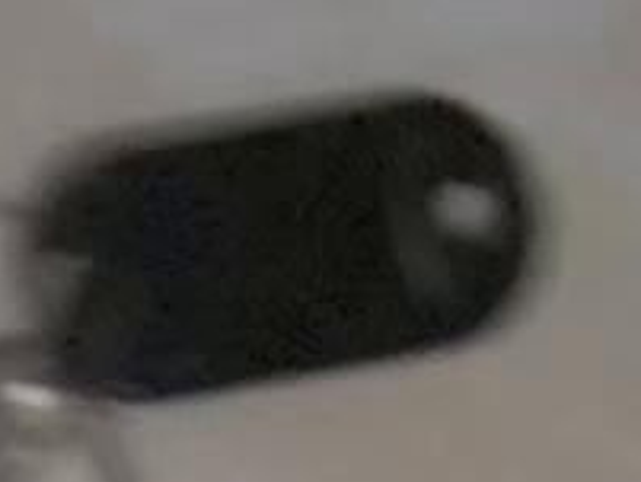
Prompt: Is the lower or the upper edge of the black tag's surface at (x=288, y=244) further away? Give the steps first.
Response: Normal (right, down, forward): (0.67, -0.20, -0.72)
Result: Upper

